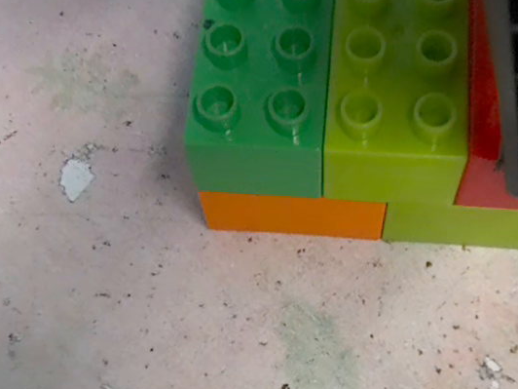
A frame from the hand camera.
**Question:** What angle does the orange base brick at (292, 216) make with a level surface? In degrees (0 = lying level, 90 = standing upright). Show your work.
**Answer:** Ends: right (385, 222); left (199, 209)
Axis, left to right (right, down, forward): (0.99, 0.06, -0.14)
Up: (-0.11, -0.48, -0.87)
Result: 1 deg.

